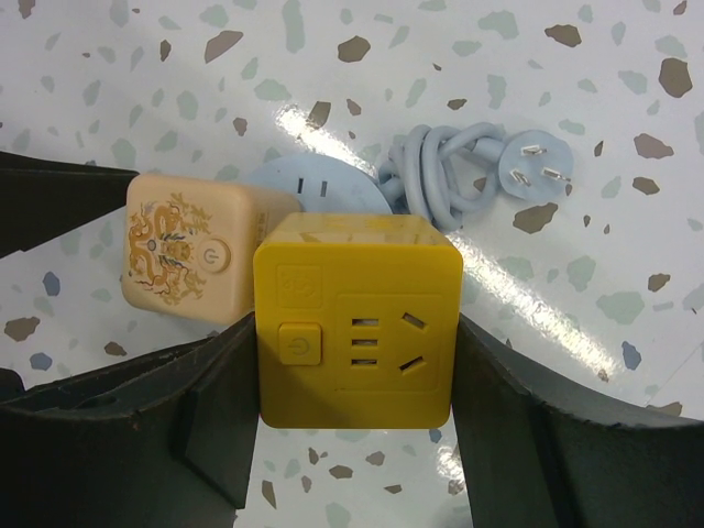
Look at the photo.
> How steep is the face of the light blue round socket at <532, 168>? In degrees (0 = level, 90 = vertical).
18°
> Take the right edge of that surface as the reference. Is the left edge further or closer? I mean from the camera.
Closer
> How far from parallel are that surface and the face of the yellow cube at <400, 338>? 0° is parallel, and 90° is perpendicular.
10°
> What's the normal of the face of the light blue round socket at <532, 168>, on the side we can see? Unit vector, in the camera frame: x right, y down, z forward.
[0.16, 0.10, -0.98]
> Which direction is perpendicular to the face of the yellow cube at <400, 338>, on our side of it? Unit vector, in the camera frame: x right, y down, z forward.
[0.02, 0.21, -0.98]
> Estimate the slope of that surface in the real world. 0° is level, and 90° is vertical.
14°
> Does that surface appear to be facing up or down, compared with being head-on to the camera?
Down
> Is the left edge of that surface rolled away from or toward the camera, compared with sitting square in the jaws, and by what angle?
Toward the camera by 3°
